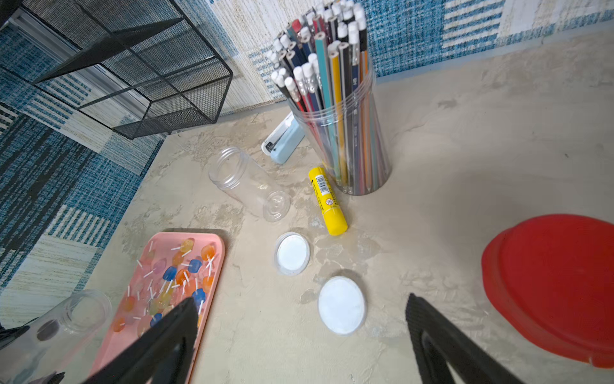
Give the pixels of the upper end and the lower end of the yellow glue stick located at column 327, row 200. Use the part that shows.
column 314, row 168 and column 340, row 234

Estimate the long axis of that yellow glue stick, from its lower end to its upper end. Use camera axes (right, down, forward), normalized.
(-0.29, -0.79, 0.54)

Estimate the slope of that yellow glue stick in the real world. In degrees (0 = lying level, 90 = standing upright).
3 deg

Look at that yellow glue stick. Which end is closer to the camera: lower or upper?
lower

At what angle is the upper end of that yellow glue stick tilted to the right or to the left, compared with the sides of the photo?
left by 22 deg

